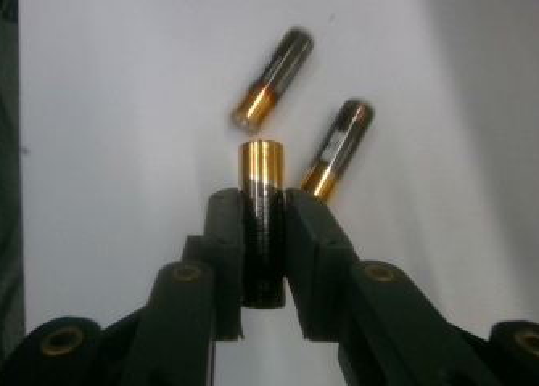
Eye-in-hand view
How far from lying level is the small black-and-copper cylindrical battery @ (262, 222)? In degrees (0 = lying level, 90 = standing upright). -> 5°.
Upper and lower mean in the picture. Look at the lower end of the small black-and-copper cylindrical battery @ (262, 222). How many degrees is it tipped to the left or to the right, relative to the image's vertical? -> Right by 2°.
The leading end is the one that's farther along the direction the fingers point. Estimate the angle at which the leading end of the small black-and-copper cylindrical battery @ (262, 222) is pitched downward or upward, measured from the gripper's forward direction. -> Up by 63°.
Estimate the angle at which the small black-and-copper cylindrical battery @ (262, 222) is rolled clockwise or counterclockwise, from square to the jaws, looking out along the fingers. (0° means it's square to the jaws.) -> CCW by 2°.
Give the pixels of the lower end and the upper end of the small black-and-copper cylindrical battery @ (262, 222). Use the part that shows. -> (265, 308) and (259, 140)
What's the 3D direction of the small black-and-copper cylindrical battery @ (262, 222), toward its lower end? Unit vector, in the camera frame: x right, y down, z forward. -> x=0.04, y=0.99, z=-0.15
